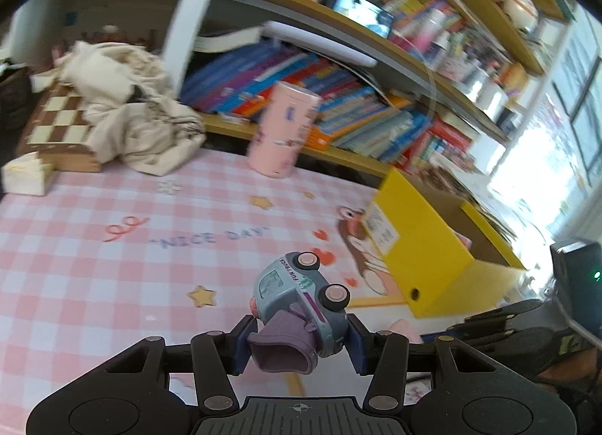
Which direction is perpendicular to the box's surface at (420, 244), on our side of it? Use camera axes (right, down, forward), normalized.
[-0.89, -0.16, -0.42]
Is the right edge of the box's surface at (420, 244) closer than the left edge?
yes
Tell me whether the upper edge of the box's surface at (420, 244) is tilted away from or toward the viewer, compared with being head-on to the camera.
away
